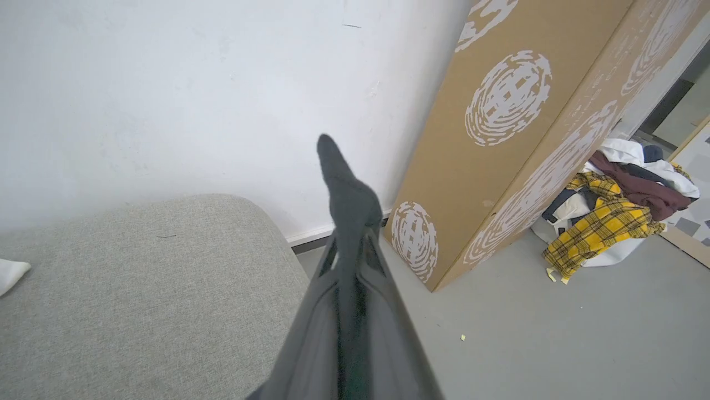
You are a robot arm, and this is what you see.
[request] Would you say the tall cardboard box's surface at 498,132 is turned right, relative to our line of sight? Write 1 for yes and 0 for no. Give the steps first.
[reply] Normal (right, down, forward): x=-0.84, y=0.23, z=-0.50
Result: 0
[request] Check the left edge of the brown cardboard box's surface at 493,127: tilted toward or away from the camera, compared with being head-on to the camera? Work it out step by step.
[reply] Normal (right, down, forward): x=-0.84, y=0.23, z=-0.50
Result: away
